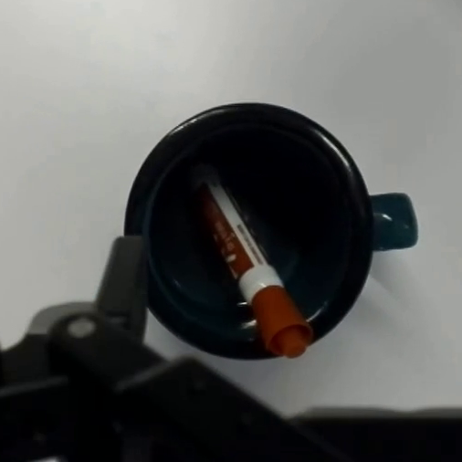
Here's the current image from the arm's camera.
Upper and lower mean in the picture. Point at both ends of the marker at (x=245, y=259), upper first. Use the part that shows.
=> (x=194, y=168) and (x=299, y=355)
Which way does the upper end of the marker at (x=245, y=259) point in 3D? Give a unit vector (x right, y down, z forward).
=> x=-0.34, y=-0.62, z=0.71
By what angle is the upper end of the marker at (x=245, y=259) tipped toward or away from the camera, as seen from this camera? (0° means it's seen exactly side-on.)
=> 44° away
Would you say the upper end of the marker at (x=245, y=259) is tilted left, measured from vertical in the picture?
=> yes
